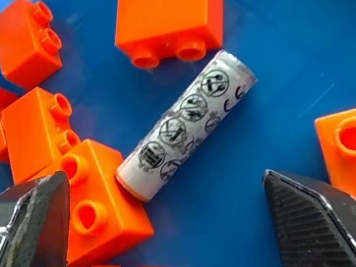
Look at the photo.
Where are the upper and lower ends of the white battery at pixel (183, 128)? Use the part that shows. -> (242, 63) and (127, 190)
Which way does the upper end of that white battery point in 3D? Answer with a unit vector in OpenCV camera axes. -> x=0.67, y=-0.74, z=-0.06
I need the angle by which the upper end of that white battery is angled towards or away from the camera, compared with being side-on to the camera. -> towards by 2 deg
